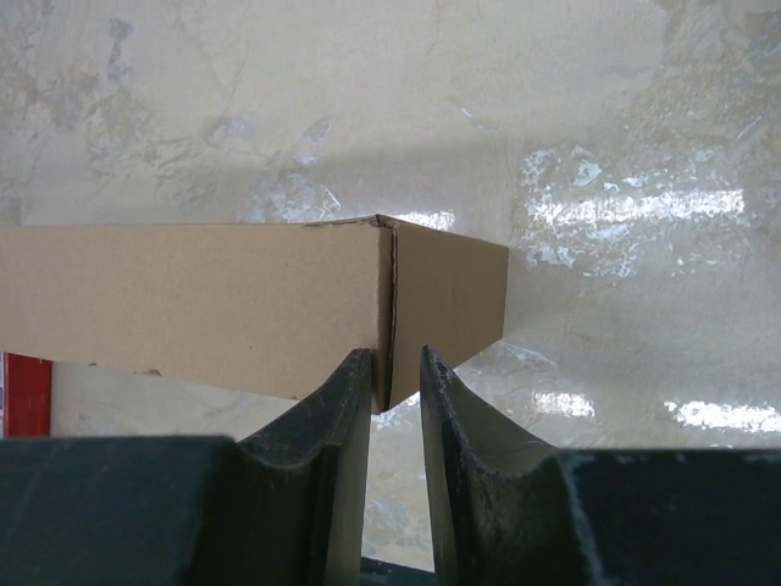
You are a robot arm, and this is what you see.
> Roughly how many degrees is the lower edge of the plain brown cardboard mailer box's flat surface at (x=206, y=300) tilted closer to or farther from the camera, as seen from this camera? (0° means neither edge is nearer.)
Farther from the camera by 6 degrees.
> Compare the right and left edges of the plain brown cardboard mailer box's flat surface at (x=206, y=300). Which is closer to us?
The right edge.
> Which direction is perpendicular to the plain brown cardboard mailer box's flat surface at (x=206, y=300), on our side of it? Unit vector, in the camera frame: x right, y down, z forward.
[-0.43, 0.06, -0.90]
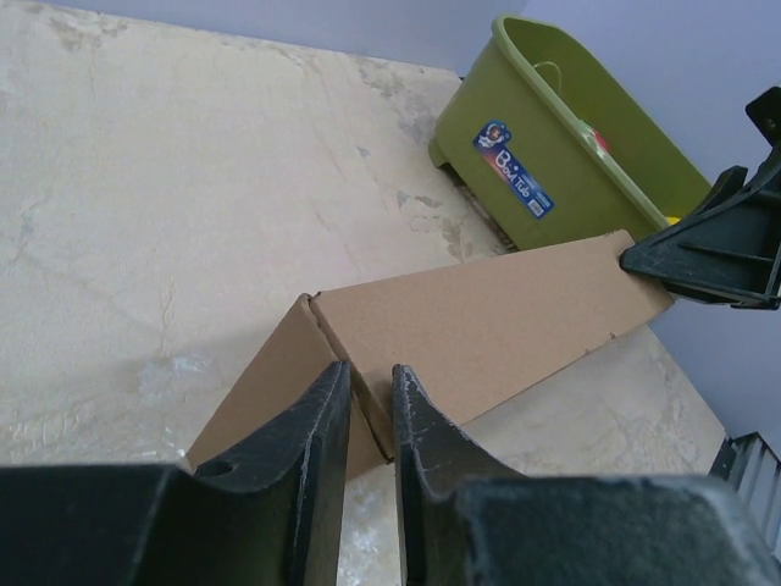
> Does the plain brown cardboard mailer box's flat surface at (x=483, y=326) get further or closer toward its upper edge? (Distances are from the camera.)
Further.
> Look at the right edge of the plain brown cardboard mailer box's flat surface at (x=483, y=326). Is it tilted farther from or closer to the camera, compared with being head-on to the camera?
Farther from the camera.
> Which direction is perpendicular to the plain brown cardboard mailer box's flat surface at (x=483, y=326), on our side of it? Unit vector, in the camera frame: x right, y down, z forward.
[0.50, -0.54, -0.67]
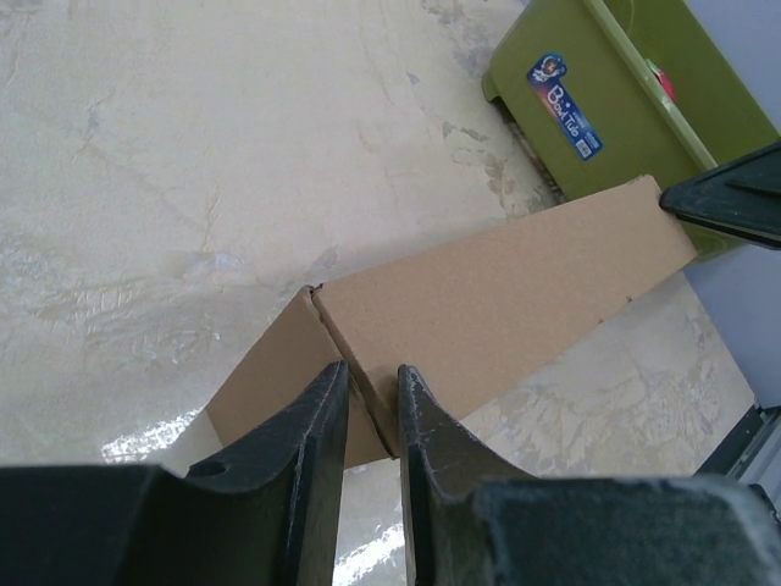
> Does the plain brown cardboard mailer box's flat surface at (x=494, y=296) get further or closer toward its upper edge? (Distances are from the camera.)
Further.
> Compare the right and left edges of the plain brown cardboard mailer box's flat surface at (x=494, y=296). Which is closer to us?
The left edge.
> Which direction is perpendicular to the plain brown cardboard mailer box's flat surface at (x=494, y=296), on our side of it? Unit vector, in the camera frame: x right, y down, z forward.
[0.45, -0.42, -0.79]
